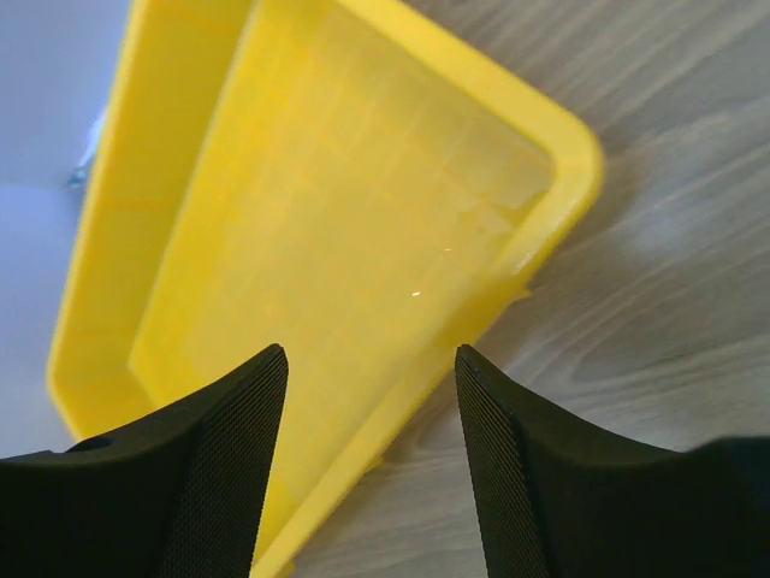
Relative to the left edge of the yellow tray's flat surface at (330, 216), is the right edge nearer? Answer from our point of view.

Yep.

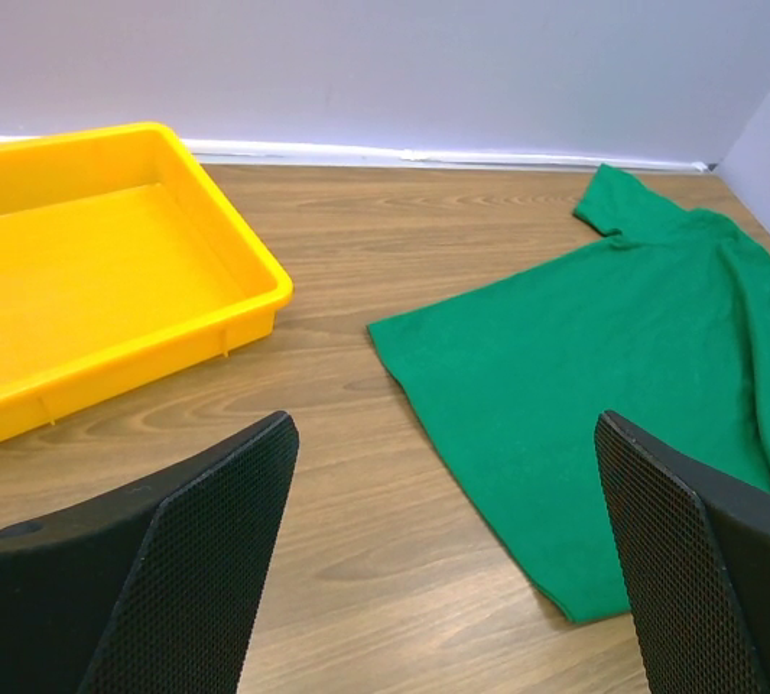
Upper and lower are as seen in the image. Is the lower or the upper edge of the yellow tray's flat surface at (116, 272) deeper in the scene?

The upper edge.

